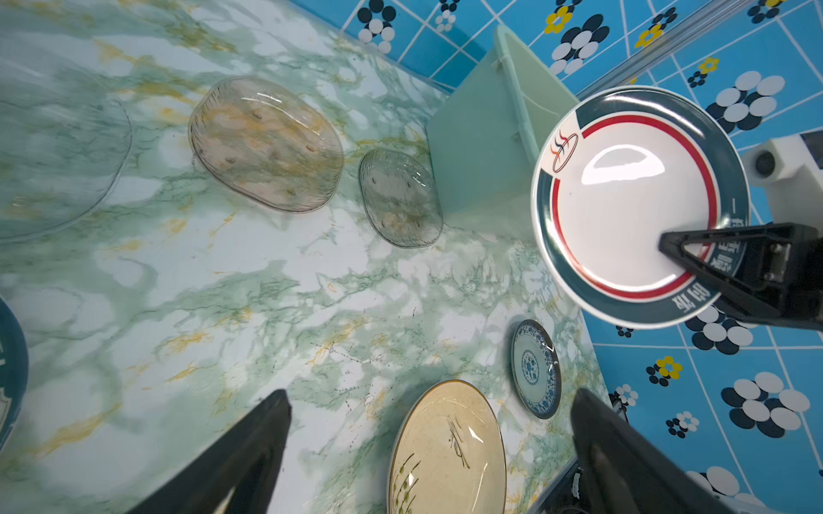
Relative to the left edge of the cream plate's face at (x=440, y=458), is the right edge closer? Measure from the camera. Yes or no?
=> no
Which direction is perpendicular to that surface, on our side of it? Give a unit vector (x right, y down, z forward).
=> x=0.61, y=-0.28, z=-0.74
